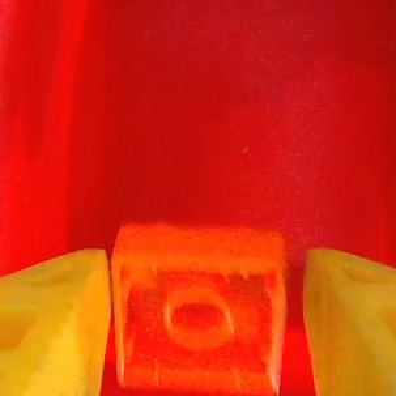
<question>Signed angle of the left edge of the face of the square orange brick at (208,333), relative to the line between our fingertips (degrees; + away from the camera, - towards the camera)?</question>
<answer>-1</answer>
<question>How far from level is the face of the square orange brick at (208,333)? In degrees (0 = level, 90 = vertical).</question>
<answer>4 deg</answer>
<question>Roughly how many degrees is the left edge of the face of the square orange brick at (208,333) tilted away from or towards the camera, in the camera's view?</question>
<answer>2 deg towards</answer>
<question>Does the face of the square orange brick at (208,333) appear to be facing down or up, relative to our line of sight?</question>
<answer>down</answer>
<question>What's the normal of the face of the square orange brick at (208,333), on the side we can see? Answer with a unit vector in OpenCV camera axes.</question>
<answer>x=0.01, y=0.28, z=-0.96</answer>
